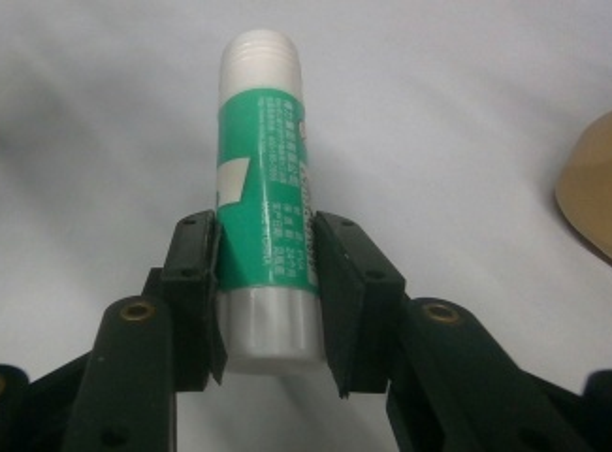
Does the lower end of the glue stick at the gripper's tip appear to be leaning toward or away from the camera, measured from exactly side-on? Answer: toward the camera
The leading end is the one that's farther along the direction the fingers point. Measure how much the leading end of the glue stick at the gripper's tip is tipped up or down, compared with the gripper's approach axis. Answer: up by 46°
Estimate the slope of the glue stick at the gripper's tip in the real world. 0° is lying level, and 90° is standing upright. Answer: 3°
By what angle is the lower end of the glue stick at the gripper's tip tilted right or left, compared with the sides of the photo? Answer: right by 2°
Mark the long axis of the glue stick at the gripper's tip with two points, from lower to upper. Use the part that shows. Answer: (271,373) and (259,30)
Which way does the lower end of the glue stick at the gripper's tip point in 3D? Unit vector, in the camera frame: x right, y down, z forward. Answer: (0.07, 0.90, -0.43)
